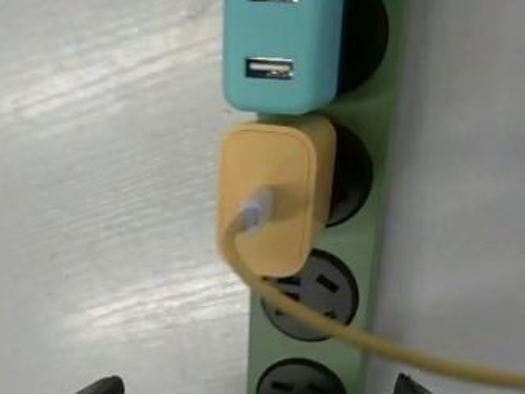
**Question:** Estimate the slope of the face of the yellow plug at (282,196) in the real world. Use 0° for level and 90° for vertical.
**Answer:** 2°

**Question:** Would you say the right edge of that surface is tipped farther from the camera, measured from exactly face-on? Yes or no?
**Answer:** no

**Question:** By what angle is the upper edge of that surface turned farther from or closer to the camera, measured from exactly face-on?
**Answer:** 14° closer

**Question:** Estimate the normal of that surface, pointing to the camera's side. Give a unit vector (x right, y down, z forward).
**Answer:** [-0.22, 0.24, -0.95]

